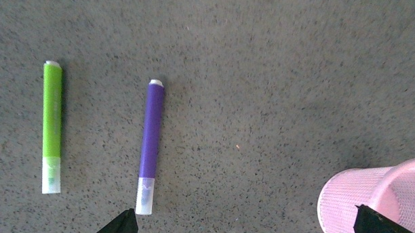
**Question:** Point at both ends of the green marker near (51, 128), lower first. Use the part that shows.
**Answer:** (50, 193) and (52, 61)

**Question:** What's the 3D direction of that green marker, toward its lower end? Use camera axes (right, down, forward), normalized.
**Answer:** x=0.03, y=0.97, z=-0.24

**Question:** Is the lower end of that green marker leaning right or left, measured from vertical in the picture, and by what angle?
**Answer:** Left by 1 deg.

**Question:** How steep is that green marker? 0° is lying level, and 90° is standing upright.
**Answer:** 2 deg.

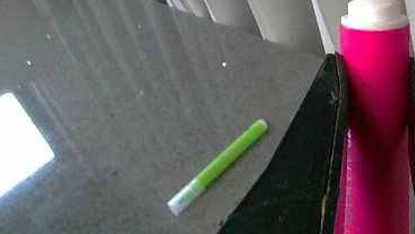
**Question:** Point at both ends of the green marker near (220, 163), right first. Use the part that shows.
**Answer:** (265, 121) and (170, 210)

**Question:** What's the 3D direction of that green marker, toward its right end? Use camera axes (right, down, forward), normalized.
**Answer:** x=0.75, y=-0.61, z=0.24

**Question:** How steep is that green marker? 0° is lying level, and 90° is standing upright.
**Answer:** 1 deg.

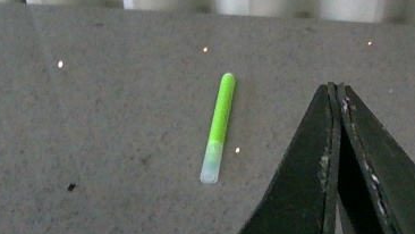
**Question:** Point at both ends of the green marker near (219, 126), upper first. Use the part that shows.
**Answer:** (230, 73) and (207, 183)

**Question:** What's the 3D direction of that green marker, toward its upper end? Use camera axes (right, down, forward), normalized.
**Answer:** x=0.17, y=-0.75, z=0.64

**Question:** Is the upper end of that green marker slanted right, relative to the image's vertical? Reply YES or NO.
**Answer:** YES

